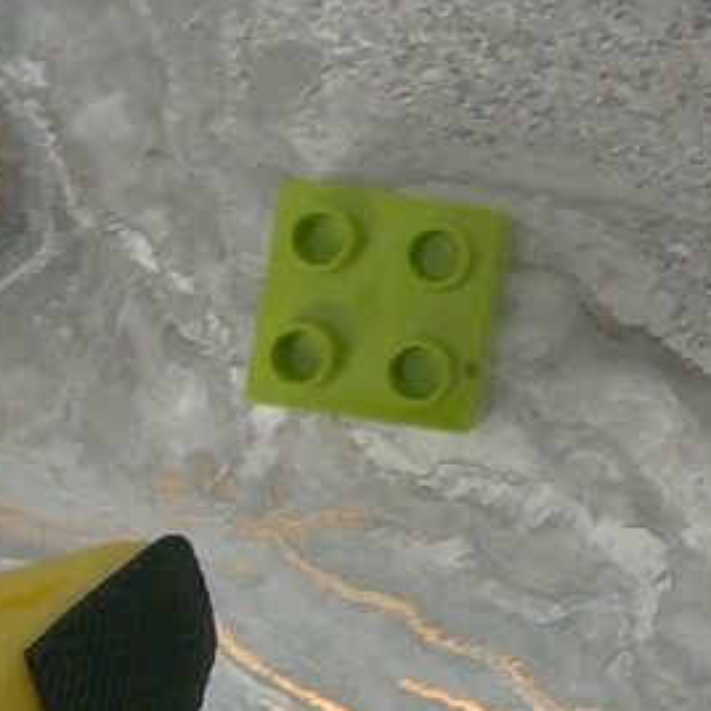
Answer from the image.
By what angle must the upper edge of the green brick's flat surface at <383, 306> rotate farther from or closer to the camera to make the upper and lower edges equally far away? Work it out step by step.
Normal (right, down, forward): [-0.25, 0.06, -0.97]
Result: turn it 1° farther from the camera
